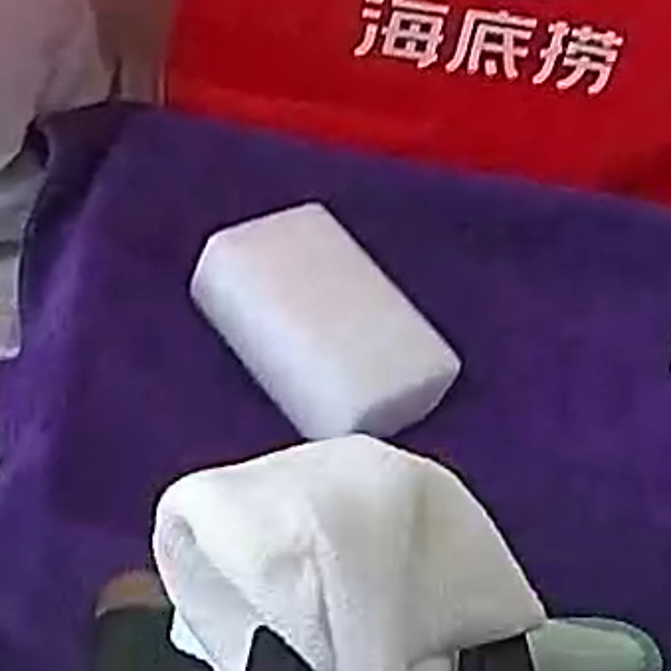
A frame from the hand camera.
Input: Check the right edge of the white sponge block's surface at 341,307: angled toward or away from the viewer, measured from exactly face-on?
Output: Away from the viewer.
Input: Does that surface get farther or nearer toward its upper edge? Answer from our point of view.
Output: Farther.
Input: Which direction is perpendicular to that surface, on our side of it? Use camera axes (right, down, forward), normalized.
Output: (0.29, -0.61, -0.74)
